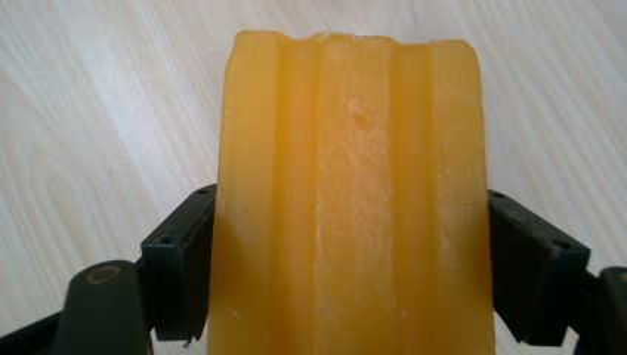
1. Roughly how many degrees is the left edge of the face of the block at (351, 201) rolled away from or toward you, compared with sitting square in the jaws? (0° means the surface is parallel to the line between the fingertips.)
away by 1 degree
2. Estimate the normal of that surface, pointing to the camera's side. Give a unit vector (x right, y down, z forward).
x=-0.02, y=-0.13, z=-0.99
